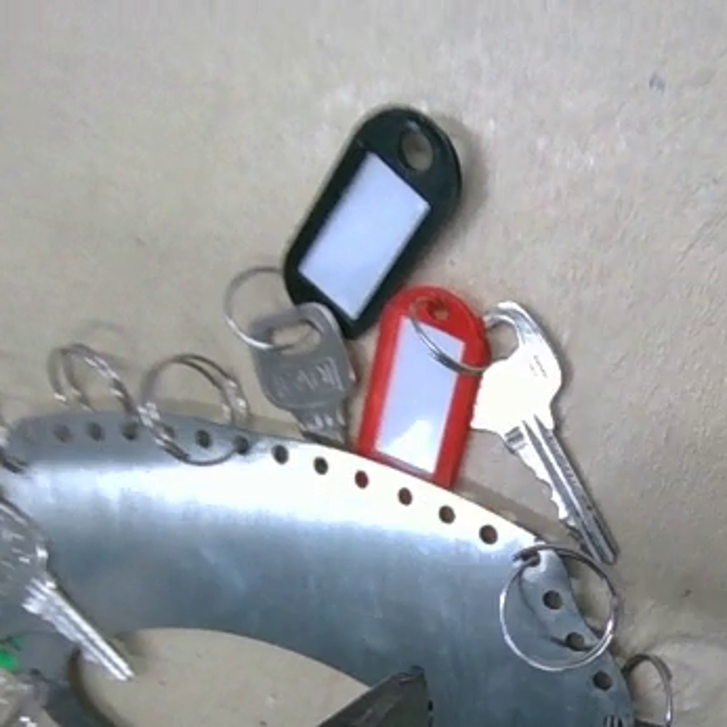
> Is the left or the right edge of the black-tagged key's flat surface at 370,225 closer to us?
right
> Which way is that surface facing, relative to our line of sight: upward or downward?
down
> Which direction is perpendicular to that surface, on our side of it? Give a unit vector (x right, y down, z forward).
x=-0.52, y=0.26, z=-0.81
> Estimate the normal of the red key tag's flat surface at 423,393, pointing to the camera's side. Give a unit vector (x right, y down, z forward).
x=-0.50, y=0.20, z=-0.84
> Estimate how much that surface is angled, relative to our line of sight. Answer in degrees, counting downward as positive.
15
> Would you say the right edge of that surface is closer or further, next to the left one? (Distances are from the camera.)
closer
